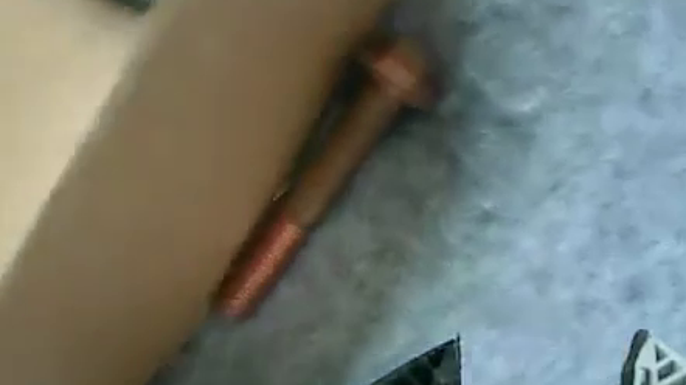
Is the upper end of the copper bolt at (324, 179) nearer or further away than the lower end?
Nearer.

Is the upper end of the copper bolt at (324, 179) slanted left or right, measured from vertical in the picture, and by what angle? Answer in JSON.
{"direction": "right", "degrees": 37}

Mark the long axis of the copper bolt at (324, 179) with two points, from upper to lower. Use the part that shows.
(420, 49) and (224, 313)

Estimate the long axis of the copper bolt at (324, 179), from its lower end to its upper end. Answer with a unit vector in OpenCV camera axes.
(0.57, -0.77, -0.30)

